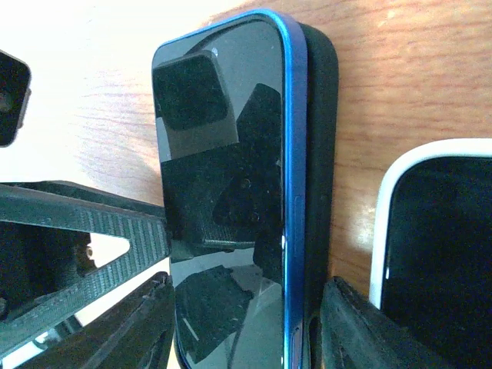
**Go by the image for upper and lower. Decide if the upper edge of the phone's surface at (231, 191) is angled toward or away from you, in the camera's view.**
toward

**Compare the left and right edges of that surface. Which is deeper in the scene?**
the left edge

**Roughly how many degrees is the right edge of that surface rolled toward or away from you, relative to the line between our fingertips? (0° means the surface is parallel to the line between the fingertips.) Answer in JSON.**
{"direction": "toward", "degrees": 43}

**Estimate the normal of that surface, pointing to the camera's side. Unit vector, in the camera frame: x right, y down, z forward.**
x=-0.69, y=0.14, z=-0.71

